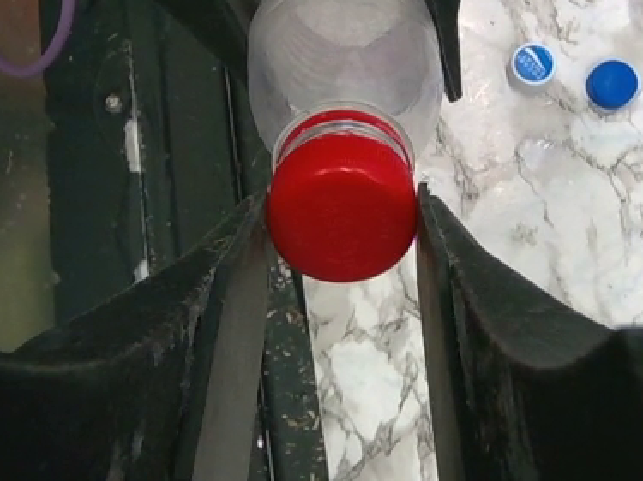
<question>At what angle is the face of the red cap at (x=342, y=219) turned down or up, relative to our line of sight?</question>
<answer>35 degrees down.</answer>
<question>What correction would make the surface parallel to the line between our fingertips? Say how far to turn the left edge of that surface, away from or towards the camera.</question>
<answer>Turn it 3 degrees away from the camera.</answer>
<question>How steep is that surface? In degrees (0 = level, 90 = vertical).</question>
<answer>40 degrees.</answer>
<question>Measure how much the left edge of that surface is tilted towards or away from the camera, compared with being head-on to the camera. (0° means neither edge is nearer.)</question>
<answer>1 degree towards.</answer>
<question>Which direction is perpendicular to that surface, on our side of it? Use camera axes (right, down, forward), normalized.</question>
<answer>x=0.00, y=0.60, z=-0.80</answer>
